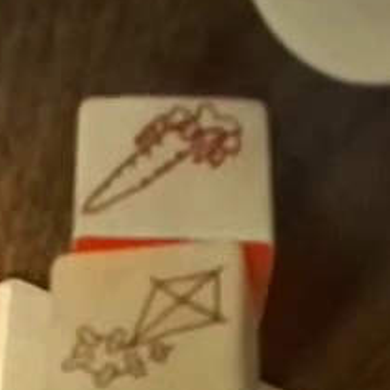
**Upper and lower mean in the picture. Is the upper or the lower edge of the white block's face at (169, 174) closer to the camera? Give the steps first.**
Normal (right, down, forward): [0.06, -0.69, -0.72]
Result: Lower.

